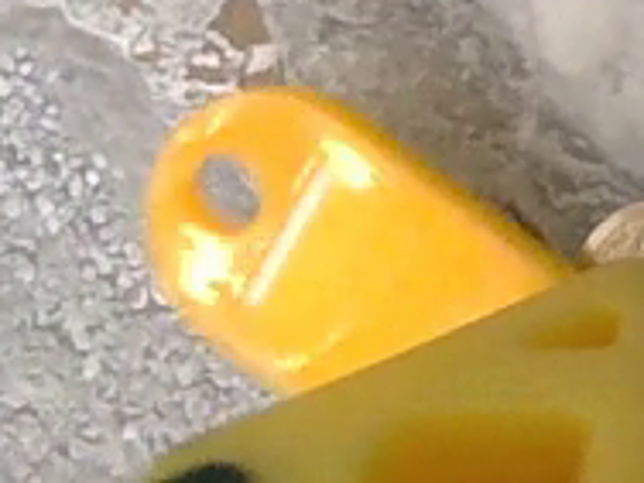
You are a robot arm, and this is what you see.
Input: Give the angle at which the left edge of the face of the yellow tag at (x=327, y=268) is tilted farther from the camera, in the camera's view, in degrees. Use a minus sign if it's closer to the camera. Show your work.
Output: Normal (right, down, forward): (-0.54, 0.08, -0.84)
Result: 32
